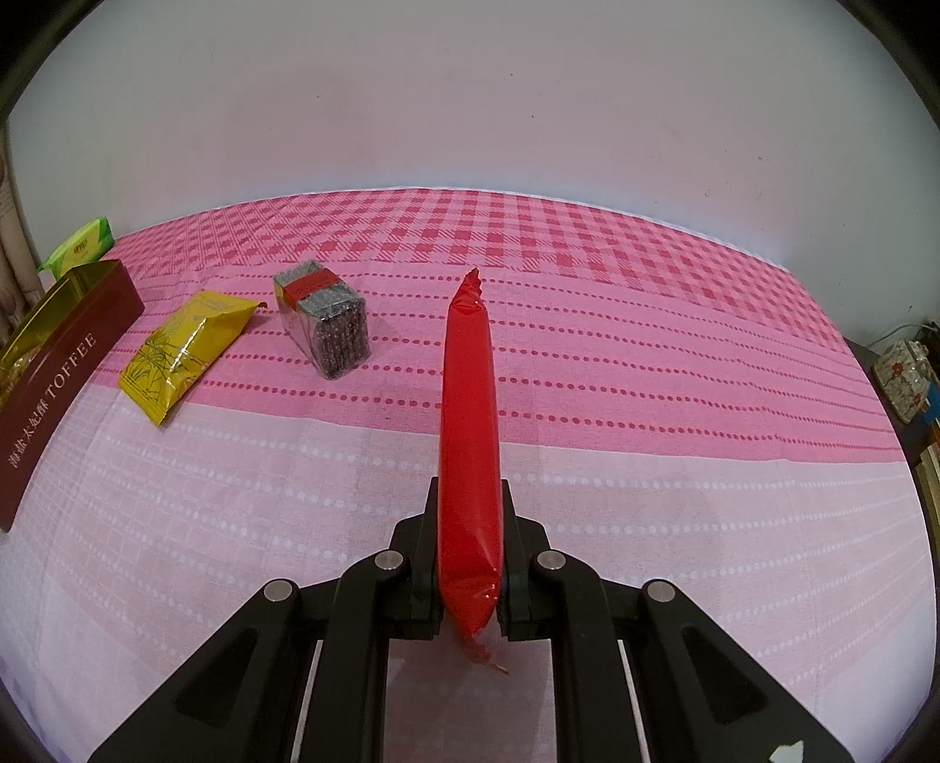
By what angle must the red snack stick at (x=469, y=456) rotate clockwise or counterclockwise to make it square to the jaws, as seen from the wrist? Turn it 1 deg clockwise
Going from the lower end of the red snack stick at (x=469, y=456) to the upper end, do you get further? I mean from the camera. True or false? True
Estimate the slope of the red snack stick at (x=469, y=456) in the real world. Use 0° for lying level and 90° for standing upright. 10 deg
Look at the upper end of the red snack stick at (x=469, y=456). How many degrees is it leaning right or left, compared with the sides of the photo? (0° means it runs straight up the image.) 1 deg left
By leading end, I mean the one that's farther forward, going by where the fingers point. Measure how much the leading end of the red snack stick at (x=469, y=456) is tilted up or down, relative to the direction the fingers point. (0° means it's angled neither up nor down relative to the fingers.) 46 deg up
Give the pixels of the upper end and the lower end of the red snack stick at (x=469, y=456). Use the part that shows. (x=465, y=269) and (x=472, y=641)
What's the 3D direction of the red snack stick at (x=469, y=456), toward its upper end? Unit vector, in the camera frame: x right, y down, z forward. (-0.02, -0.85, 0.53)
